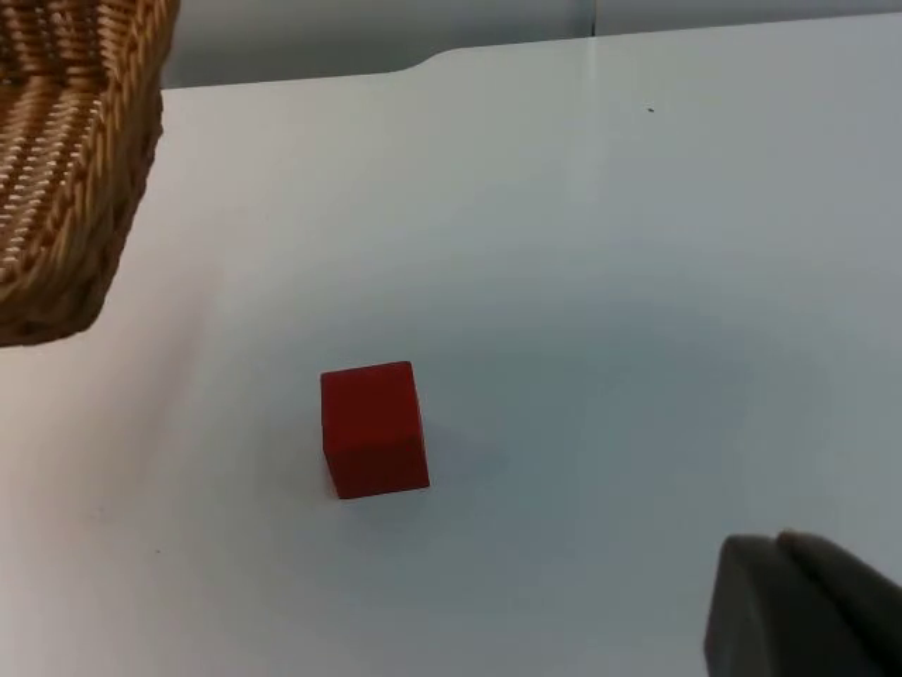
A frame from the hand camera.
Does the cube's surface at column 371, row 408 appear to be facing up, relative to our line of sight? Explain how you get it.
Normal (right, down, forward): (-0.11, -0.69, -0.72)
Result: Yes
